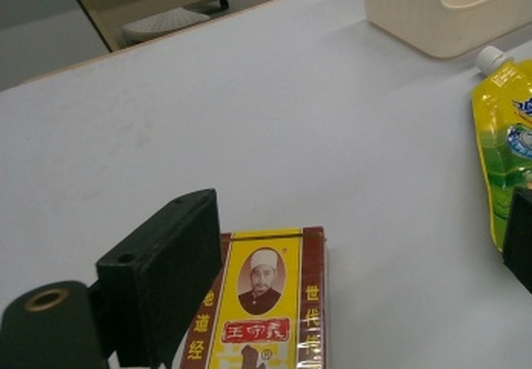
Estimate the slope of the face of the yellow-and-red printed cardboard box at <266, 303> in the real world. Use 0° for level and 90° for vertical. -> 1 degree
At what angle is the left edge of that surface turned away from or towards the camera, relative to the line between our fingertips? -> away by 5 degrees
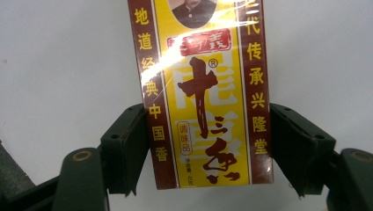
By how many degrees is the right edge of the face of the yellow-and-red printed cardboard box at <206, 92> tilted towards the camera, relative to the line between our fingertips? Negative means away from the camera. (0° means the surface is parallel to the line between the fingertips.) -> 5
